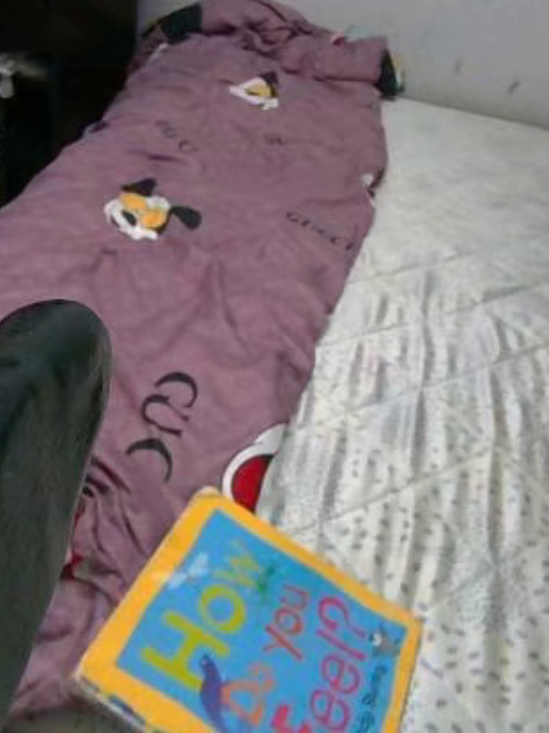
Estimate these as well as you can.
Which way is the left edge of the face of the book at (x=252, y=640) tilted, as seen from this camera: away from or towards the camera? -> Towards the camera
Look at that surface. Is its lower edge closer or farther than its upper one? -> Closer
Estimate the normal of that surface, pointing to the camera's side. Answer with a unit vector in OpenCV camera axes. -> (0.39, -0.69, -0.61)
